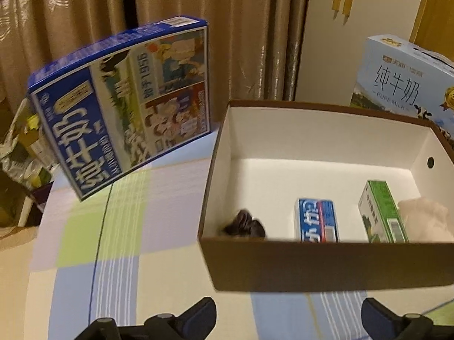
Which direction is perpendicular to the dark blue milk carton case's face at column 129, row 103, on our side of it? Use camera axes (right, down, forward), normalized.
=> x=0.56, y=0.55, z=-0.62
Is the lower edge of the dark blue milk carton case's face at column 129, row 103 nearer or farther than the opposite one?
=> farther
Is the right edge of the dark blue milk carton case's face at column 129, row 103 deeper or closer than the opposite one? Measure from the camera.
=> deeper
